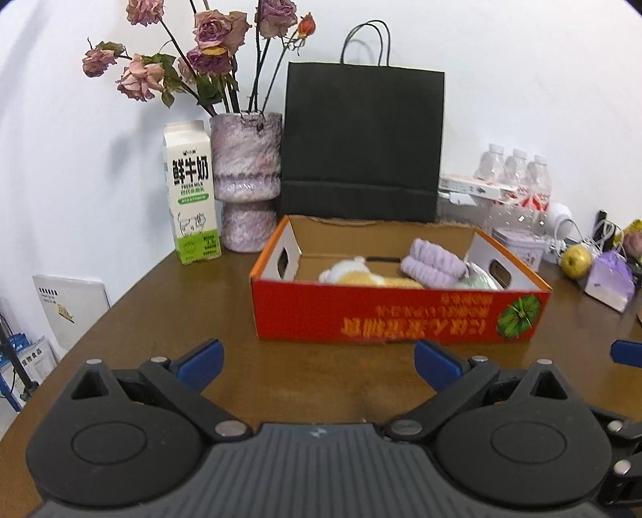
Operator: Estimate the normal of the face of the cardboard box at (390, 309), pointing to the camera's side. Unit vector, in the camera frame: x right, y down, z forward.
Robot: (-0.05, 0.43, -0.90)
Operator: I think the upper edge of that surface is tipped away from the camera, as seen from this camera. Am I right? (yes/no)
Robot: No.
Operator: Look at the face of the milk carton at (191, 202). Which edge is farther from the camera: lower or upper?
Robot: Lower.
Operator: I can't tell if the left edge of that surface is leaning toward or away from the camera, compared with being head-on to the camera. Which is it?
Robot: Toward.
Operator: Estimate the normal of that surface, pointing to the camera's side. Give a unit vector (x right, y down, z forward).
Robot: (0.57, 0.32, -0.76)
